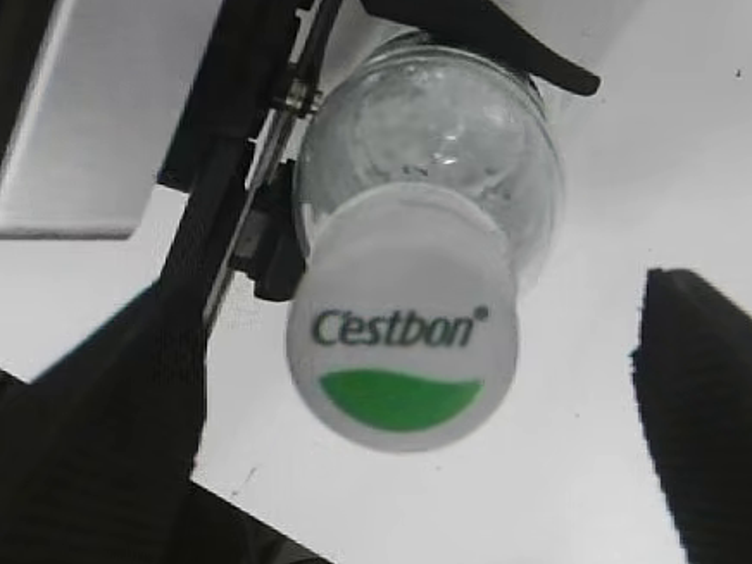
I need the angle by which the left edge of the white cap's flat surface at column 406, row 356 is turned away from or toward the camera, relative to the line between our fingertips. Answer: Away by 3°
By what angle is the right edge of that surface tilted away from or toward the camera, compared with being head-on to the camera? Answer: Toward by 4°
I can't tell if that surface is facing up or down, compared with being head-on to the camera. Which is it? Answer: Down
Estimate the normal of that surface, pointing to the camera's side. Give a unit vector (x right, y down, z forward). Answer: (-0.09, 0.32, -0.94)
